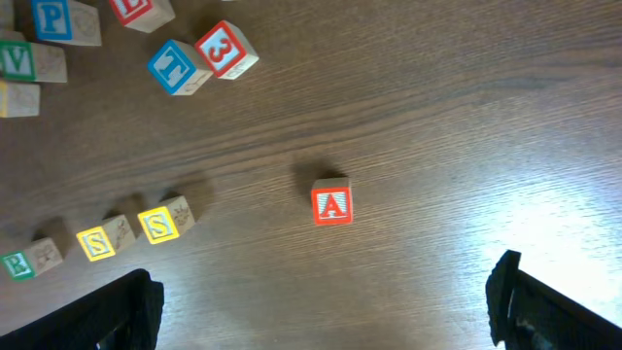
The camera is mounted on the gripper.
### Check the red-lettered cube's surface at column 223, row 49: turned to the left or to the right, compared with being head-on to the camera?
left

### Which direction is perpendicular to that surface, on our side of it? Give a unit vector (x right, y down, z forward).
[-0.13, 0.26, -0.96]

